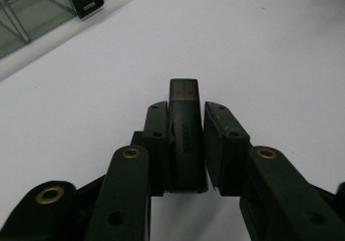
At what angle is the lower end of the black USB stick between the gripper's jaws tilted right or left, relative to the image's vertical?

Right by 4 degrees

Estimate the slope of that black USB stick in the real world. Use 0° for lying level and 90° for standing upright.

2 degrees

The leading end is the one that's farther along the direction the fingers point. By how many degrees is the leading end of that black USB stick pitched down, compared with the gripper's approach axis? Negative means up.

-43

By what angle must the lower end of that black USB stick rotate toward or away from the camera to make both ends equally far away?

Turn it away from the camera by 27 degrees

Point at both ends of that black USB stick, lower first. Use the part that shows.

(190, 192) and (181, 79)

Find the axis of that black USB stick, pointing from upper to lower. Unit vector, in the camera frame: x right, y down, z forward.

[0.04, 0.87, -0.49]

